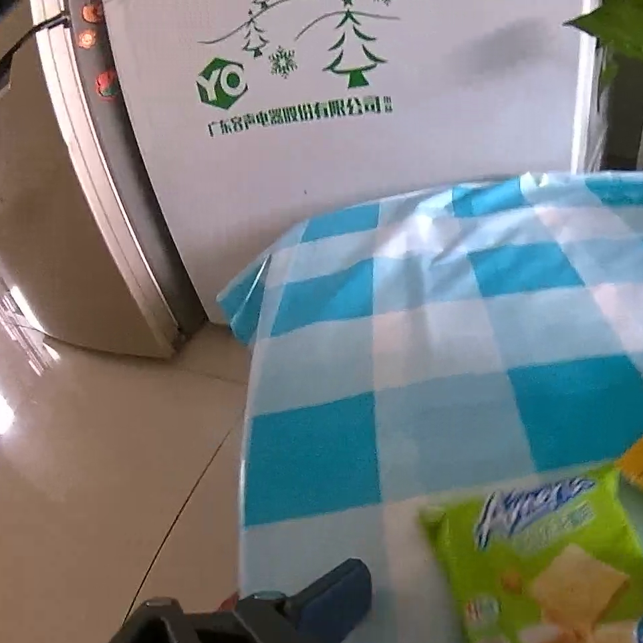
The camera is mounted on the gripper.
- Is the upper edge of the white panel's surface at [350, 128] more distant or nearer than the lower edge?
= nearer
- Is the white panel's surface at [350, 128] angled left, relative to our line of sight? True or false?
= true
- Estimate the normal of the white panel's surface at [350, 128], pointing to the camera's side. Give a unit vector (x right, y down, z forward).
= (-0.48, 0.64, -0.60)
